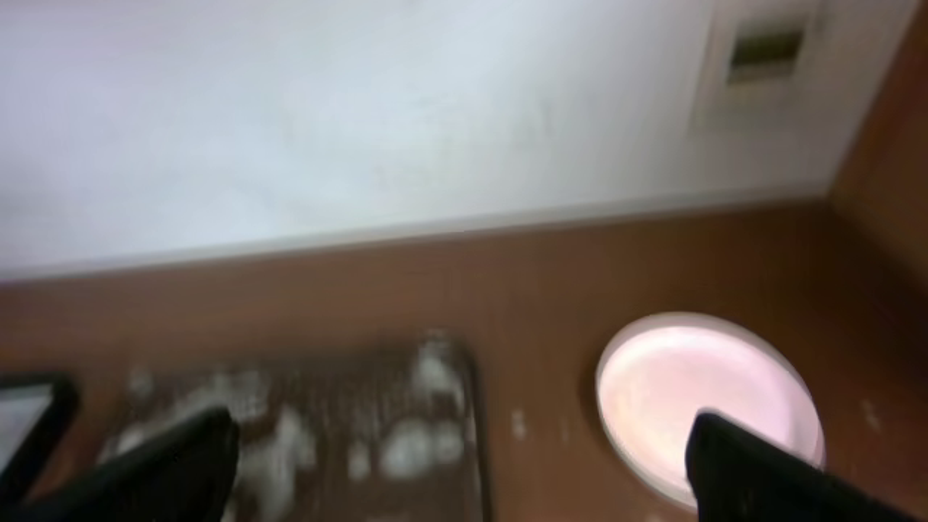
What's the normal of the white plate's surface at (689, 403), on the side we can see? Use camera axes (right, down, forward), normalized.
[-0.06, -0.73, -0.68]
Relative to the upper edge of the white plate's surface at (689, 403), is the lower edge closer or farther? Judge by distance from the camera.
closer
